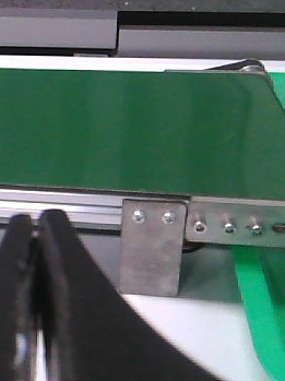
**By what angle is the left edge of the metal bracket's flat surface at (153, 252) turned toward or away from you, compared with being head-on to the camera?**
0 degrees

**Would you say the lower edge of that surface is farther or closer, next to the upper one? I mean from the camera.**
farther

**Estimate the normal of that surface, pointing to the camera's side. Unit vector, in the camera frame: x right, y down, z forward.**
(-0.01, 0.62, -0.79)

